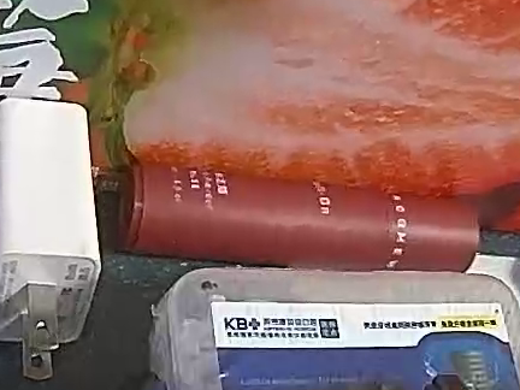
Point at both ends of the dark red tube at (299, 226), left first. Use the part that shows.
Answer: (119, 206) and (479, 245)
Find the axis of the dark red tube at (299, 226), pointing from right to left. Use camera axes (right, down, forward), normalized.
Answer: [-0.95, -0.11, -0.29]
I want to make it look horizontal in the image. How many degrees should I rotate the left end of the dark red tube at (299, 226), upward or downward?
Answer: Turn it downward by 6°.
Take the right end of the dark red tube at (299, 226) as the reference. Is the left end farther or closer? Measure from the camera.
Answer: Closer.
